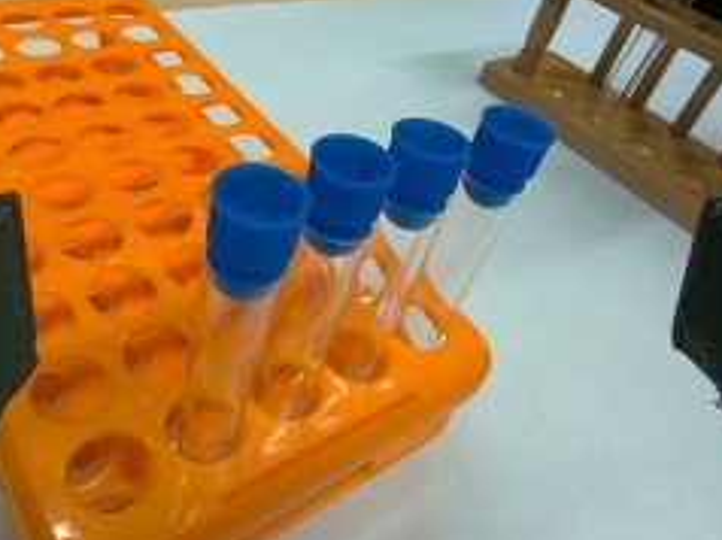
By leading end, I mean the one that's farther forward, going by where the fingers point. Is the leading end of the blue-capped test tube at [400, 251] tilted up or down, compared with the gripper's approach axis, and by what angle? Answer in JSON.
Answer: {"direction": "down", "degrees": 66}
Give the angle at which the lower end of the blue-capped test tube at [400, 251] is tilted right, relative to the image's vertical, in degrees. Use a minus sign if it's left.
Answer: -19
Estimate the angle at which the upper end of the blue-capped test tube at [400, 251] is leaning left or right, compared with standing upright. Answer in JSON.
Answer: {"direction": "left", "degrees": 2}
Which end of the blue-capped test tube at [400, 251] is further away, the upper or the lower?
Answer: The lower end
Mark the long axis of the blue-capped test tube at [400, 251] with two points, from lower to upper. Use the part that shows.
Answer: [356, 381] and [443, 123]
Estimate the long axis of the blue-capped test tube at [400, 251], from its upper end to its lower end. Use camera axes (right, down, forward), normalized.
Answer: (-0.19, 0.66, 0.73)
